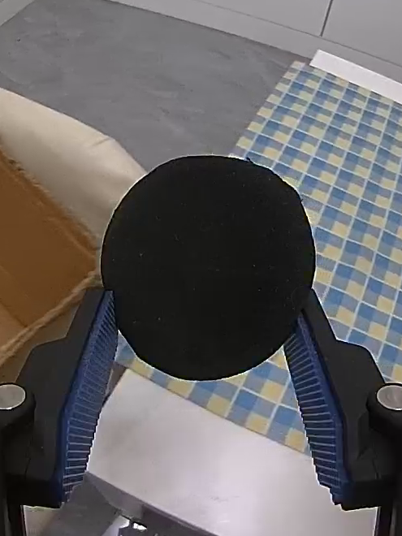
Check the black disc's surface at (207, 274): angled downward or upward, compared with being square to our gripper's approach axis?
Upward.

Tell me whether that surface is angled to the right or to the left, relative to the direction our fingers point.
To the left.

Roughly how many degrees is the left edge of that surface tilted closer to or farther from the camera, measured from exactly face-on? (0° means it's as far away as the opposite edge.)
Farther from the camera by 6°.

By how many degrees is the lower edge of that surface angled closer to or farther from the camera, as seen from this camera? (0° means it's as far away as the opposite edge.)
Farther from the camera by 8°.

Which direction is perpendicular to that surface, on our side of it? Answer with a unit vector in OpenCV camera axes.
(-0.12, 0.12, -0.99)

